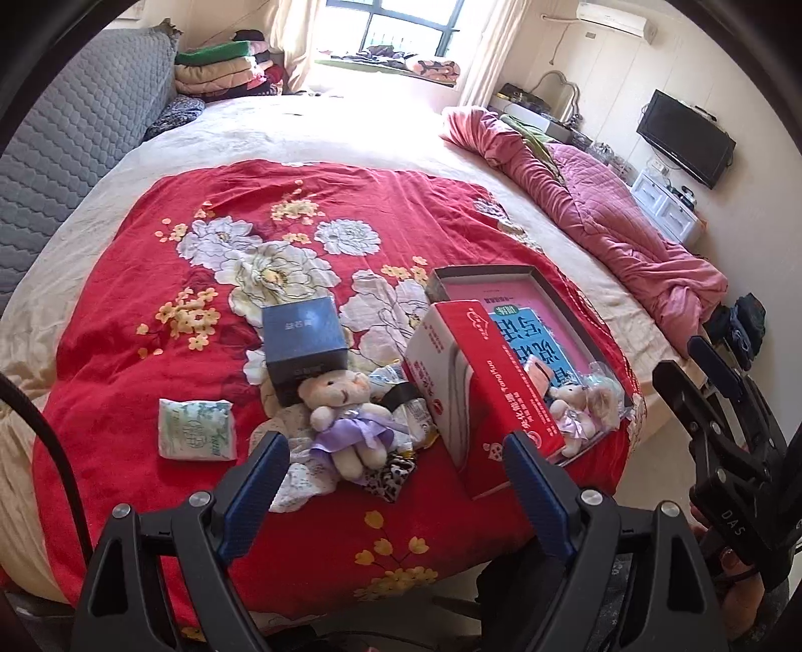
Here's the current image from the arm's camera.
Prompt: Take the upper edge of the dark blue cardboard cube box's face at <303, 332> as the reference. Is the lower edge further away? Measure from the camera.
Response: no

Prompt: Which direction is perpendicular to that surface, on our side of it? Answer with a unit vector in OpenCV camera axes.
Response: [0.14, -0.68, -0.72]

